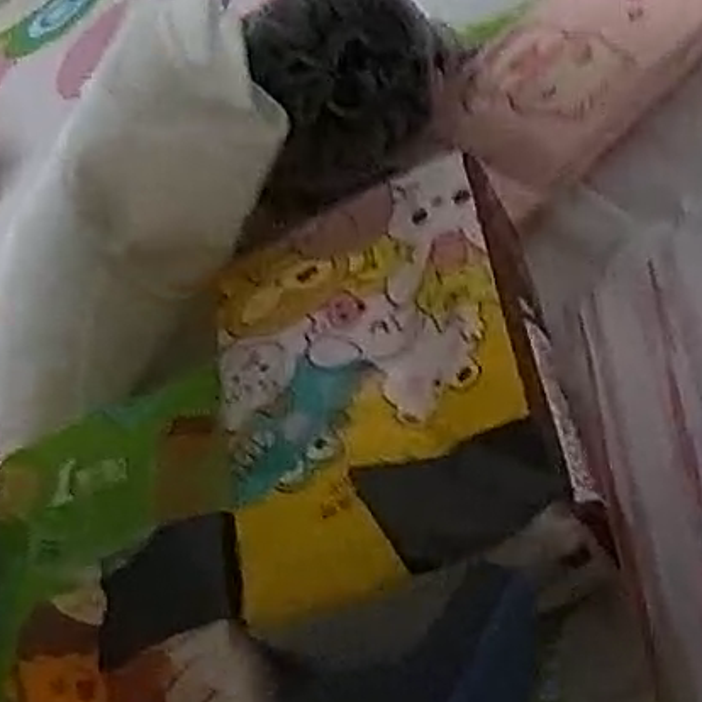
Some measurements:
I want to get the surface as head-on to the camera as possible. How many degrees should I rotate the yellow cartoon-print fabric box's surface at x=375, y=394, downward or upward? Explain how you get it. Normal (right, down, forward): [-0.43, -0.58, -0.69]
Result: Turn it downward by 37 degrees.
